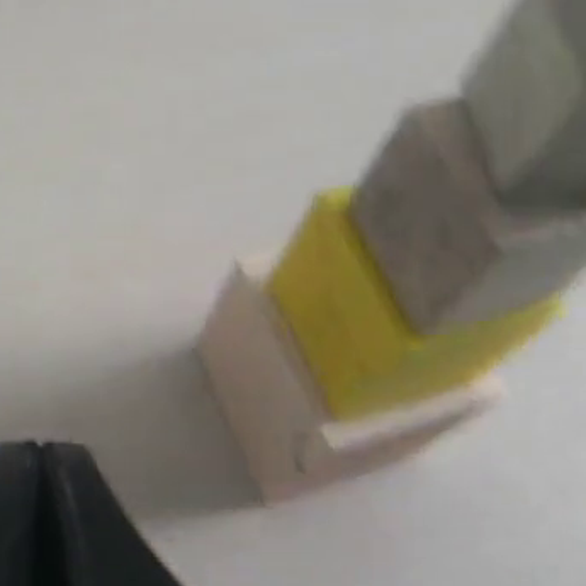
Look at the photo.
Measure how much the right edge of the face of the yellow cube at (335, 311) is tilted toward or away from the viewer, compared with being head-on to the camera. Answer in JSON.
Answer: {"direction": "toward", "degrees": 58}
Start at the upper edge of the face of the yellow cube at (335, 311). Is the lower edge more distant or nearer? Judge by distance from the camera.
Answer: More distant.
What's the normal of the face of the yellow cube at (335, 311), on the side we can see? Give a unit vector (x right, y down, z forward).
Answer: [-0.85, 0.22, -0.49]
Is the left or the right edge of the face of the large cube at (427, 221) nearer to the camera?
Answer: The right edge.
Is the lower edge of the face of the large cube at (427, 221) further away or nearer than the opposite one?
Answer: Further away.
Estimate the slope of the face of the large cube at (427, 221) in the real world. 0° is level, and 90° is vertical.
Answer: 89 degrees.
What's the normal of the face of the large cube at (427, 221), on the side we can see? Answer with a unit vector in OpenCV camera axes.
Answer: [-0.84, 0.22, -0.49]
